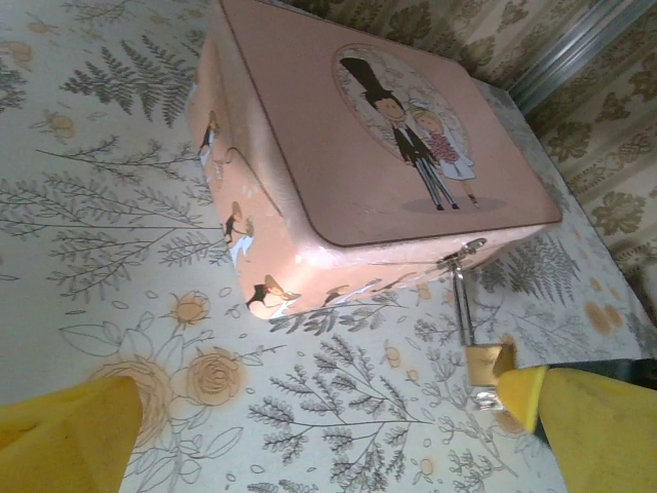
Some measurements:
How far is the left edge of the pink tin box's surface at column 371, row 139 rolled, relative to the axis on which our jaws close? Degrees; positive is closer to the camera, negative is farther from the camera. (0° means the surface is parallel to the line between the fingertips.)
31
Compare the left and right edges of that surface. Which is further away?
the right edge
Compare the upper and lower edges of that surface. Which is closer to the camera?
the lower edge
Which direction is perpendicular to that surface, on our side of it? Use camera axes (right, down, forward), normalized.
[0.49, -0.49, -0.72]
